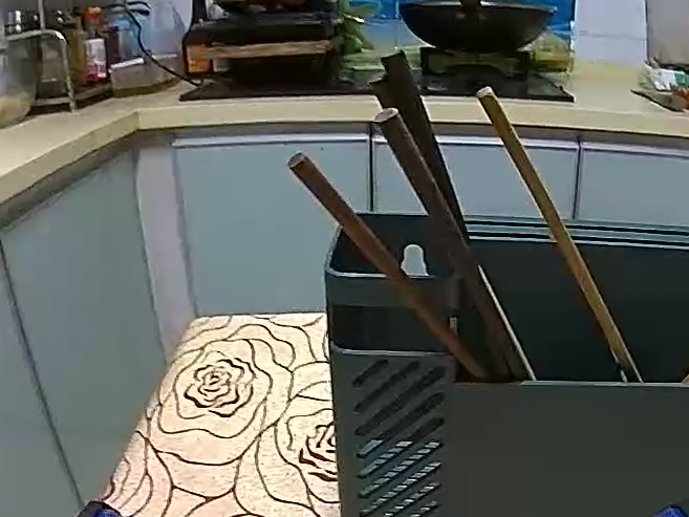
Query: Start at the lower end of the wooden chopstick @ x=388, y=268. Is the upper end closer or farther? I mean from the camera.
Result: closer
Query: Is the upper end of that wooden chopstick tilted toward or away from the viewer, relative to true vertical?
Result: toward
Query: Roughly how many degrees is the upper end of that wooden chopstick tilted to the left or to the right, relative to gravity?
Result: left by 33°
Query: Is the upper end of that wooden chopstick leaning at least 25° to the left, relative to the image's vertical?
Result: yes
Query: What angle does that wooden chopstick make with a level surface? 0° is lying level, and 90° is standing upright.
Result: 54°
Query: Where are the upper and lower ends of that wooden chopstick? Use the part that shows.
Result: x=293, y=155 and x=483, y=382
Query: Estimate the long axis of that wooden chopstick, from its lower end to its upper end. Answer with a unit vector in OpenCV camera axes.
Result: (-0.57, -0.65, -0.50)
